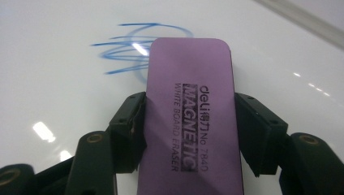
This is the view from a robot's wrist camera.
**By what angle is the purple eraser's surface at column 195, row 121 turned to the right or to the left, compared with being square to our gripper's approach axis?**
2° to the left

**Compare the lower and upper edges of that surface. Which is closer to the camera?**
The lower edge

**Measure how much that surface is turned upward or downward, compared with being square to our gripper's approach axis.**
36° upward

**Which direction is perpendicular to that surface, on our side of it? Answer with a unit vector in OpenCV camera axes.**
[-0.02, -0.31, -0.95]

